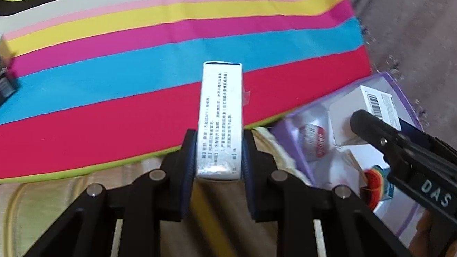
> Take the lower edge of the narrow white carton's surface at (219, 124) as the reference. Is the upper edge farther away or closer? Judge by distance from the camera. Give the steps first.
Normal (right, down, forward): x=0.07, y=-0.27, z=-0.96
Result: Farther away
